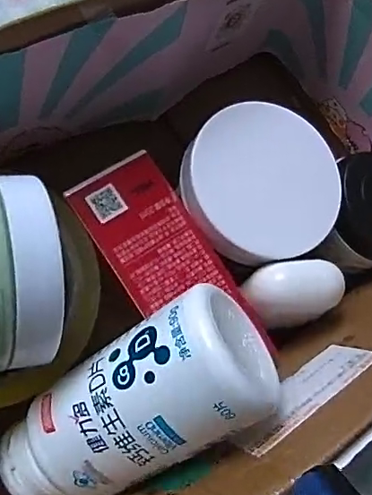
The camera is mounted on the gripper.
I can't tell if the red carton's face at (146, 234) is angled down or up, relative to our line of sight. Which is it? Up.
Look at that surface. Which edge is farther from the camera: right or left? Right.
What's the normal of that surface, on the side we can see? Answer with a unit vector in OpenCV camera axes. (0.27, -0.24, -0.93)
